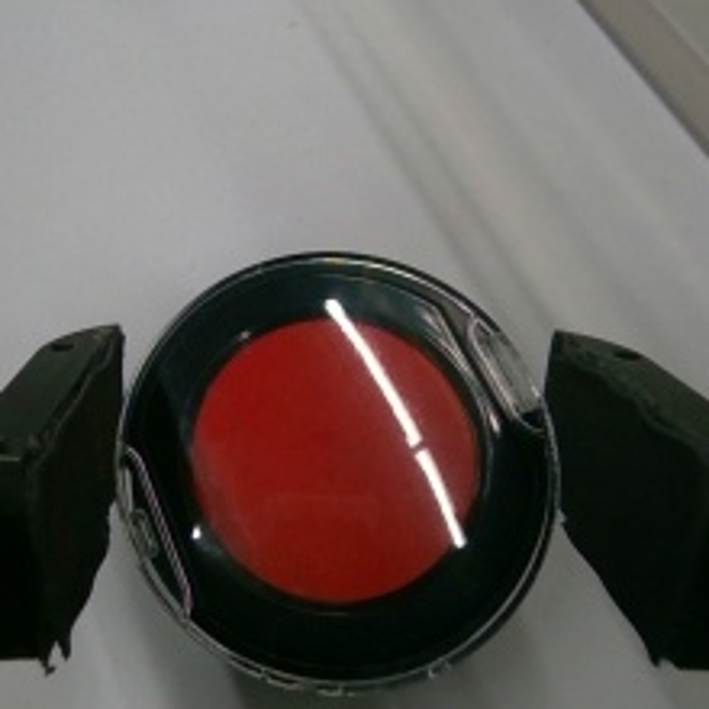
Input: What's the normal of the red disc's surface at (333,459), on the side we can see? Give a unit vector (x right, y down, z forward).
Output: x=0.09, y=-0.33, z=-0.94
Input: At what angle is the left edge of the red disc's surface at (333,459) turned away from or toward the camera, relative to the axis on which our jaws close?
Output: away by 2°
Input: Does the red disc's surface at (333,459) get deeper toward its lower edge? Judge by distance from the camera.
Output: nope
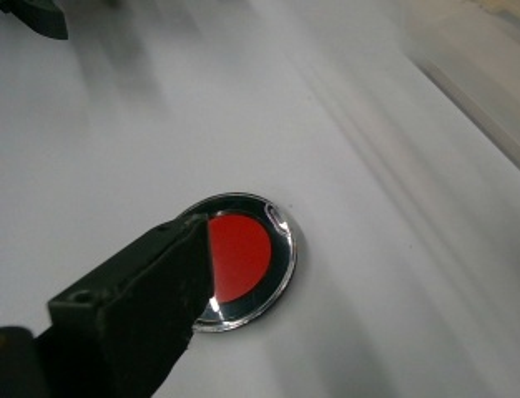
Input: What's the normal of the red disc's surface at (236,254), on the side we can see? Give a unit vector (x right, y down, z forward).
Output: x=-0.27, y=-0.52, z=-0.81
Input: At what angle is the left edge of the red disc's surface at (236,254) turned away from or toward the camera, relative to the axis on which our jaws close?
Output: away by 4°
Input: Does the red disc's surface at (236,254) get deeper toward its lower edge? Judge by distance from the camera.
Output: nope
